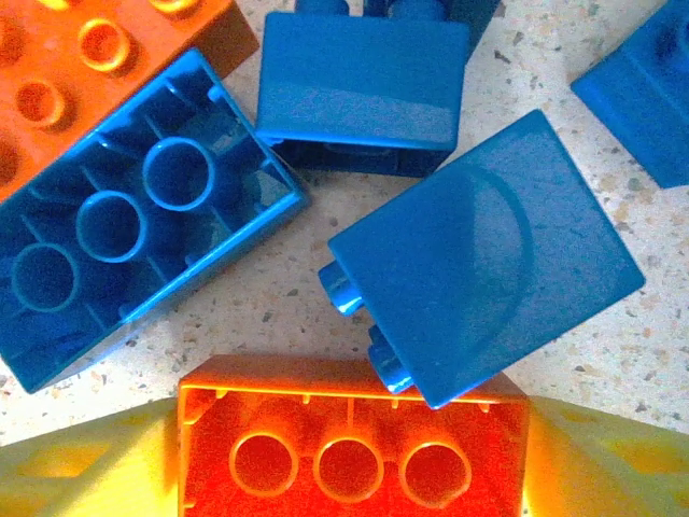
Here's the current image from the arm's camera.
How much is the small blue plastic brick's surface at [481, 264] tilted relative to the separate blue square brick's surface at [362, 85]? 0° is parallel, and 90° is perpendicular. 1 deg
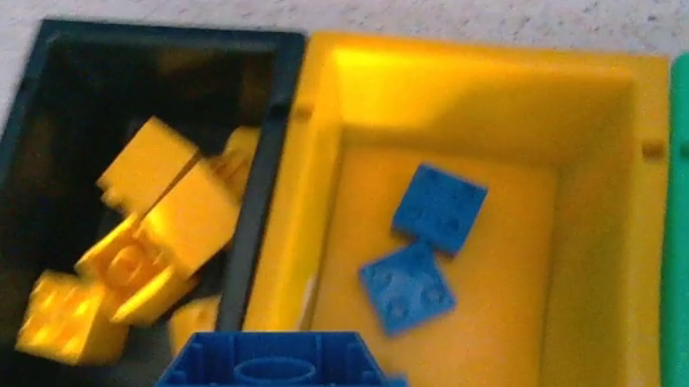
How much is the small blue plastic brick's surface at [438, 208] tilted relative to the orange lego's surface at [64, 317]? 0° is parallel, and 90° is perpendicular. 1 deg
